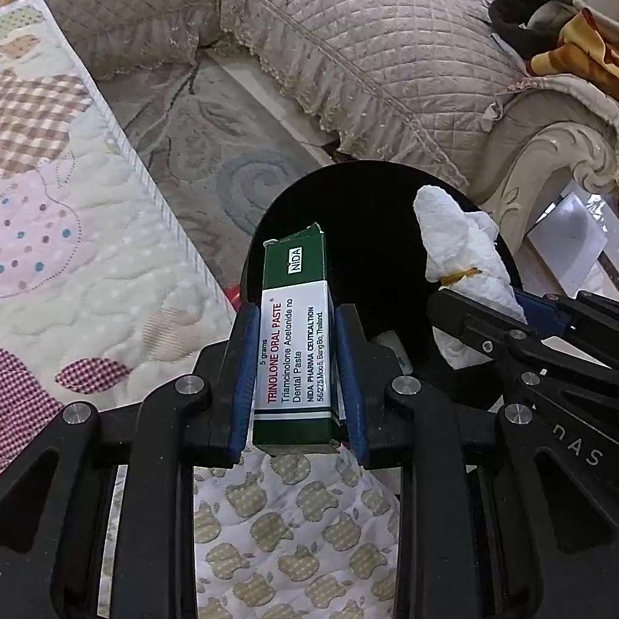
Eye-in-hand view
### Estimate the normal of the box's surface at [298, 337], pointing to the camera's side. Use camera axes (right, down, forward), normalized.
x=-0.25, y=-0.48, z=-0.84

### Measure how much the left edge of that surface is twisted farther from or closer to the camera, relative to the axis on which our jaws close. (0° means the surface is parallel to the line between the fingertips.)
Farther by 17°.

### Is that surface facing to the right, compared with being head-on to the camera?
No.

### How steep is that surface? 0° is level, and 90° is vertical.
29°.

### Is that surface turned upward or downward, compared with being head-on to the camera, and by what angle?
Up by 26°.

